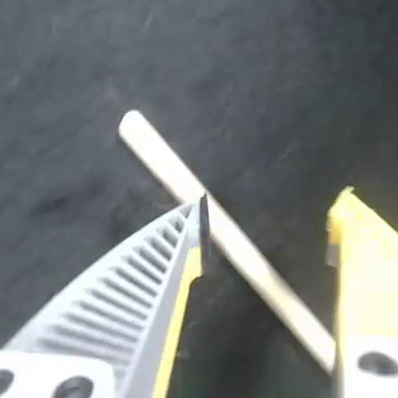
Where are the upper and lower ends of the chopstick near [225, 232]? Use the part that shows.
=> [124, 114] and [337, 363]
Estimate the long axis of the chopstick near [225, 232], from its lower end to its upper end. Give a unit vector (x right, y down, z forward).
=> x=-0.62, y=-0.72, z=-0.30
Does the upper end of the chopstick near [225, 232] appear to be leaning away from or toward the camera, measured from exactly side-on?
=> Toward the camera
